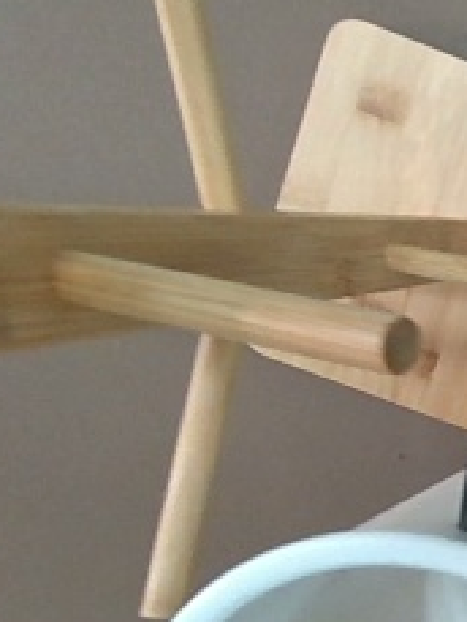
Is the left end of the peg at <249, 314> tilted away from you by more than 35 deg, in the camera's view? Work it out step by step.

Ends: left <52, 273>; right <419, 349>
Axis, right to left (right, down, forward): (-0.64, -0.13, 0.76)
Result: yes

